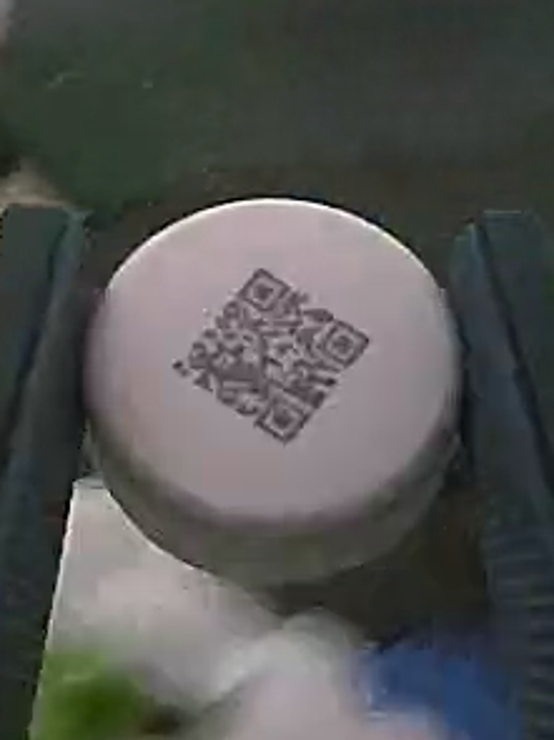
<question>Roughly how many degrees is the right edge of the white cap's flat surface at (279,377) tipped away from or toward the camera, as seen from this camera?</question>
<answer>Away by 4 degrees</answer>
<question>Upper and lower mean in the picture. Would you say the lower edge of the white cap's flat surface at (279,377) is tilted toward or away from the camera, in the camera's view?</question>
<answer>Toward</answer>
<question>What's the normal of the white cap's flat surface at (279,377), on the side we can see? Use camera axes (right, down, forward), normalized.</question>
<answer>x=0.06, y=-0.36, z=-0.93</answer>
